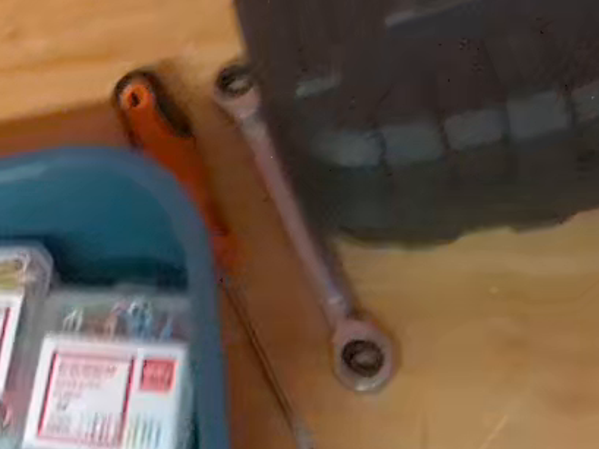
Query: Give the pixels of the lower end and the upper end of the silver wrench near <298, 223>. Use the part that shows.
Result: <380, 389> and <222, 67>
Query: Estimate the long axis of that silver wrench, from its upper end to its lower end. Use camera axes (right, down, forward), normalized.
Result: [0.38, 0.77, -0.51]
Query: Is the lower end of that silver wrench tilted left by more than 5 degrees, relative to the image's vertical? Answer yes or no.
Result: no
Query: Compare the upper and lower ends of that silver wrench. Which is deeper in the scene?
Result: upper
